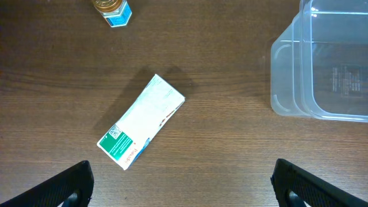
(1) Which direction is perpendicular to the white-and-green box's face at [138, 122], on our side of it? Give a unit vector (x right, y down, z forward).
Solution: x=-0.01, y=-0.15, z=-0.99
